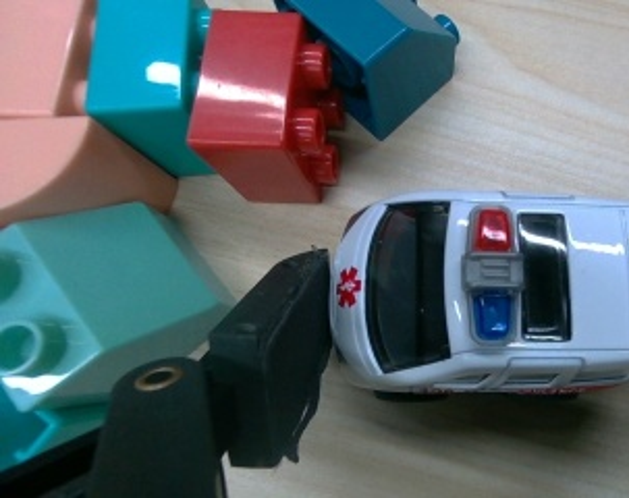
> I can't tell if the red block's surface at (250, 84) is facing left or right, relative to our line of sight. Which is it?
left
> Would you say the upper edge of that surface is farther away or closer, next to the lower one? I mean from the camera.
farther away
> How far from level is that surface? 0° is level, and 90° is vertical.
1 degree
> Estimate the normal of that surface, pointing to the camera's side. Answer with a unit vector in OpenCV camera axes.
x=-0.22, y=-0.27, z=-0.94
